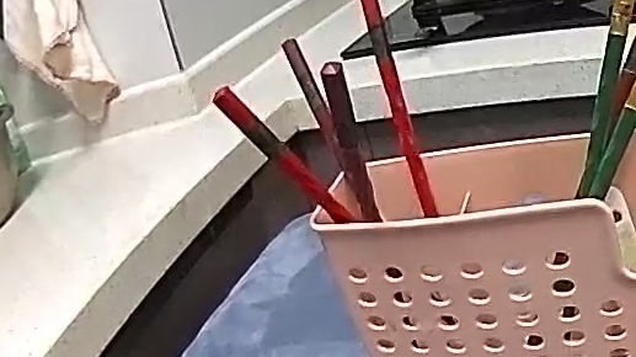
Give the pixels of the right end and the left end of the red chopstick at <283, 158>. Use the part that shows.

<352, 226> and <216, 90>

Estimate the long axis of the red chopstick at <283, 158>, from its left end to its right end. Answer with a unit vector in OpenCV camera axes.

(0.64, 0.62, 0.45)

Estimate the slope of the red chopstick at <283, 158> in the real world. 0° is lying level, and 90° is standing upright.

67°

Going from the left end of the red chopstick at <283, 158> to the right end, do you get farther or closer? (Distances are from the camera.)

Farther

